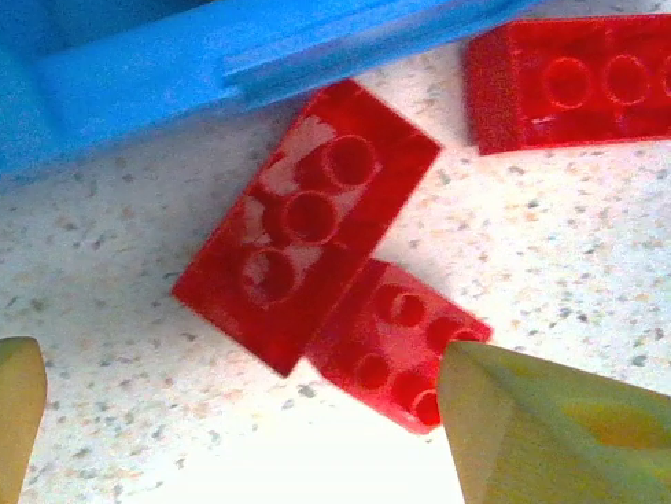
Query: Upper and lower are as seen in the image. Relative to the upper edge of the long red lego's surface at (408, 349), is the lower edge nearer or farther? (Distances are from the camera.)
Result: Farther
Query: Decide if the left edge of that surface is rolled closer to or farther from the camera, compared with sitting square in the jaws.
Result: Closer
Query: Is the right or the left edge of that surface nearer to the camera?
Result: Left
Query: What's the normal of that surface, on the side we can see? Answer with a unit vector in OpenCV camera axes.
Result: [0.38, 0.09, -0.92]
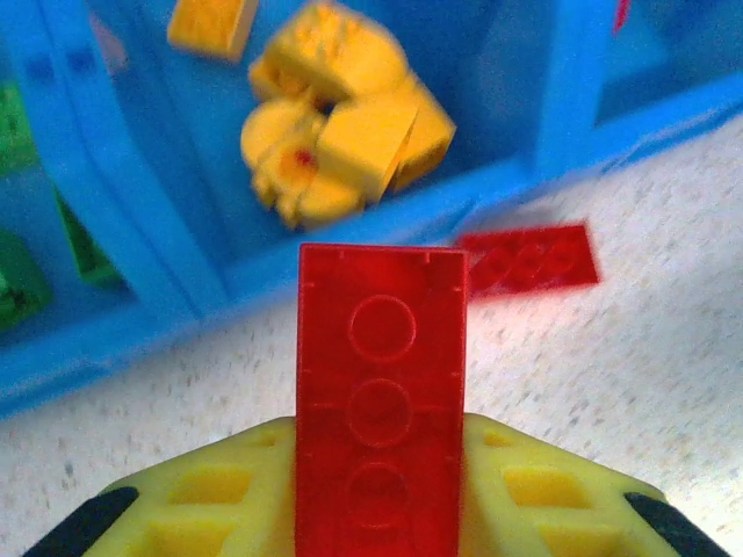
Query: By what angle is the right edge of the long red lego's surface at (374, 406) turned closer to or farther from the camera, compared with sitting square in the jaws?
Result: Farther by 3 degrees
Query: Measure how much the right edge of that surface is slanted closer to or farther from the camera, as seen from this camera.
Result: Farther by 2 degrees
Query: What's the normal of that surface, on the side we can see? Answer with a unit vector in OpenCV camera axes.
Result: [0.03, -0.02, -1.00]
